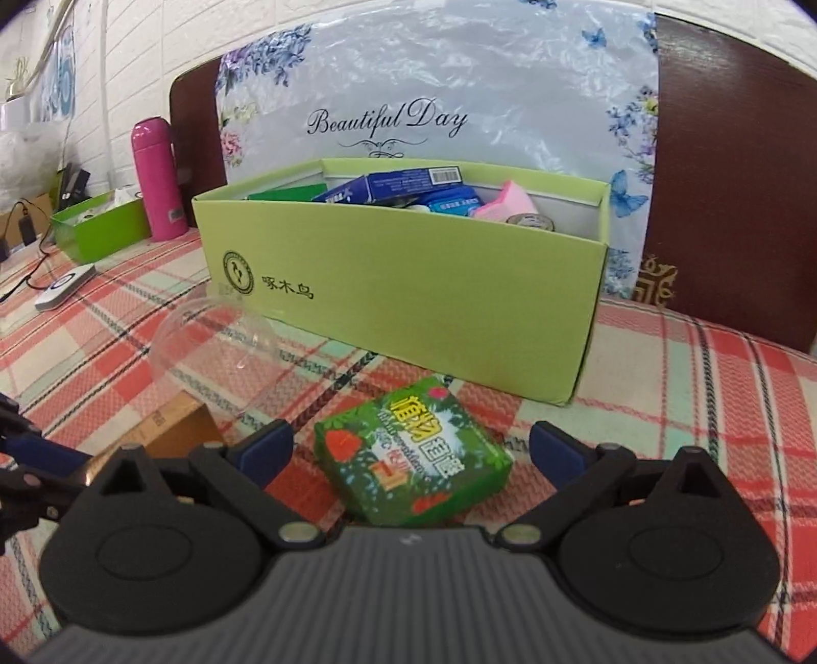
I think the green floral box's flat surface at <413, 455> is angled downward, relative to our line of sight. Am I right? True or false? False
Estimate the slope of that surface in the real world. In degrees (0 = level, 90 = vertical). 5 degrees
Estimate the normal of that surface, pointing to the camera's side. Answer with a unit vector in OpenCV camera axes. x=-0.04, y=-0.77, z=-0.63
